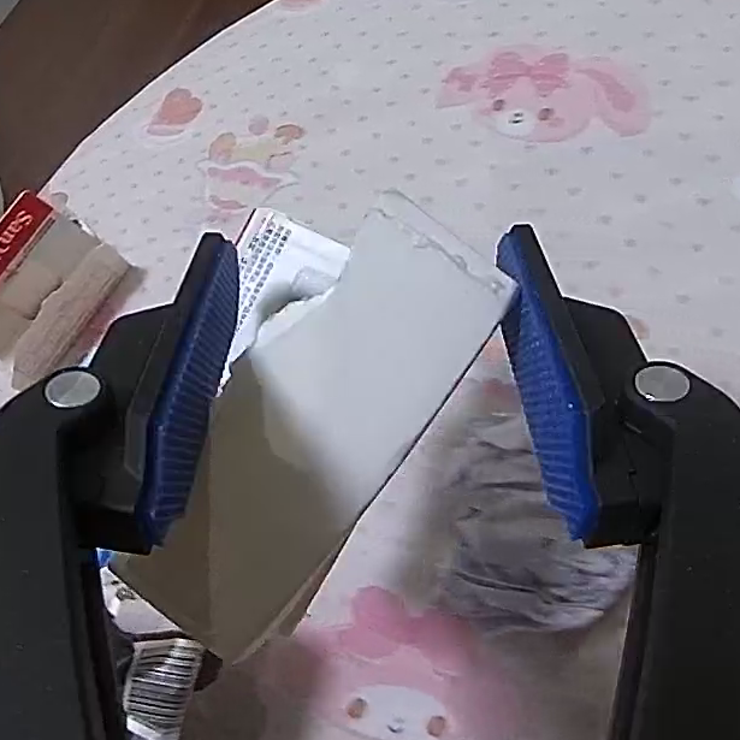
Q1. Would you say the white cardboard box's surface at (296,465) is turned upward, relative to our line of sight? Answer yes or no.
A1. No.

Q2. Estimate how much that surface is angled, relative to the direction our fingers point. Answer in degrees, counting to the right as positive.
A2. 4

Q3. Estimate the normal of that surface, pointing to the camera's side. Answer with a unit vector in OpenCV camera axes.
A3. [0.06, 0.10, -0.99]

